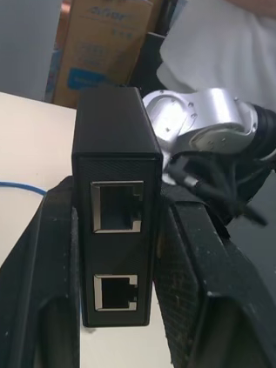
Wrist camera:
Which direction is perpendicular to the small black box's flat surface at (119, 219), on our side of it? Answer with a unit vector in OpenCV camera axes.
[0.05, 0.45, -0.89]
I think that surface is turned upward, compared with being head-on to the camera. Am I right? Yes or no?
no
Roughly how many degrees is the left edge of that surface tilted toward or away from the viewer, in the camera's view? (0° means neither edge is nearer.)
0°
